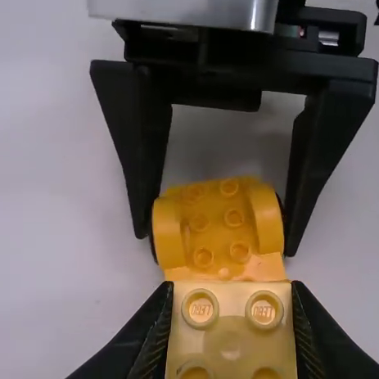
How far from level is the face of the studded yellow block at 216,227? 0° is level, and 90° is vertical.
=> 9°.
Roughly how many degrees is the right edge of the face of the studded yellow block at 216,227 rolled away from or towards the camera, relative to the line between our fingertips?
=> 1° towards the camera.
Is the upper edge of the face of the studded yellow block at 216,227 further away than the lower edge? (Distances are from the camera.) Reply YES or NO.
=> YES
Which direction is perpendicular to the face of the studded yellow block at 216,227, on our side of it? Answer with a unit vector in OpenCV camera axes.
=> (-0.13, -0.36, -0.93)
